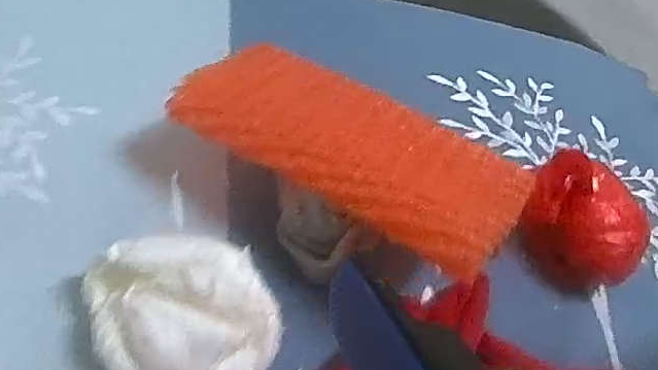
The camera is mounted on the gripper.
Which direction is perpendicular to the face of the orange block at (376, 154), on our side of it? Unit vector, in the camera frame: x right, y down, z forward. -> [0.17, -0.74, -0.64]
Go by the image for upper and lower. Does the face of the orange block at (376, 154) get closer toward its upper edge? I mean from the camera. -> no
